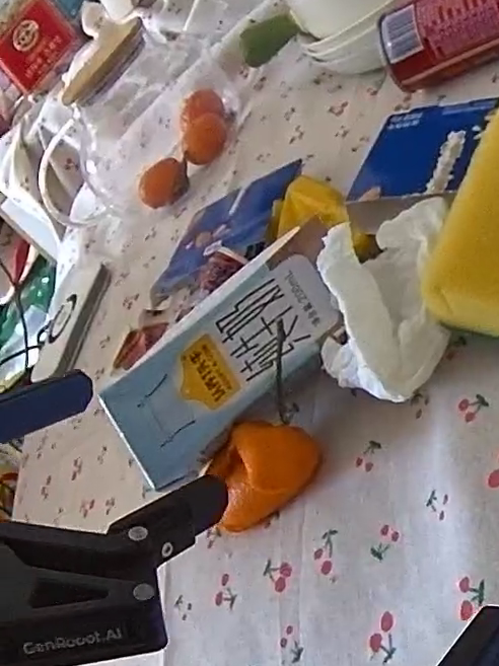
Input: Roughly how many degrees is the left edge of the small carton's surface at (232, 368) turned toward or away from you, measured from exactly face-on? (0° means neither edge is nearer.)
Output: Away from me by 11 degrees.
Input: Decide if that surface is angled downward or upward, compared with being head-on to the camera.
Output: Upward.
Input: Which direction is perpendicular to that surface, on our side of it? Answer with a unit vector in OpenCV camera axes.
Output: (-0.16, -0.26, -0.95)
